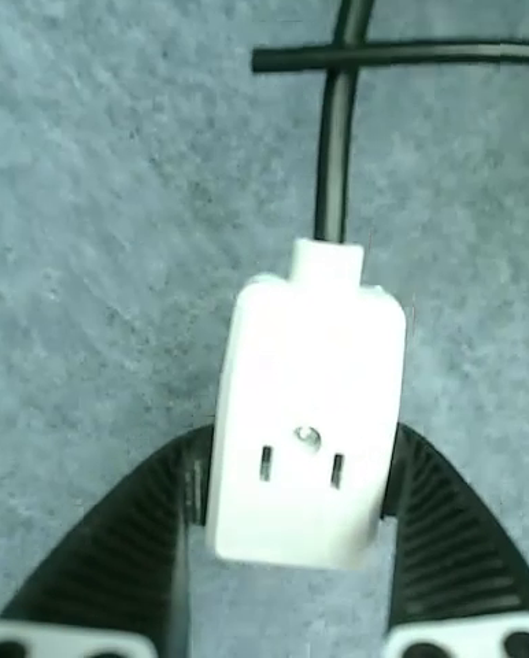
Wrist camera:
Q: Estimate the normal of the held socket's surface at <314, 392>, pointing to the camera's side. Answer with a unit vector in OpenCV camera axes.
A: (-0.05, 0.11, -0.99)
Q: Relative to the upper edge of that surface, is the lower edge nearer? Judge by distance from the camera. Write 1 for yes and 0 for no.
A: 0
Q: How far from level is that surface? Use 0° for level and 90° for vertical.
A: 14 deg
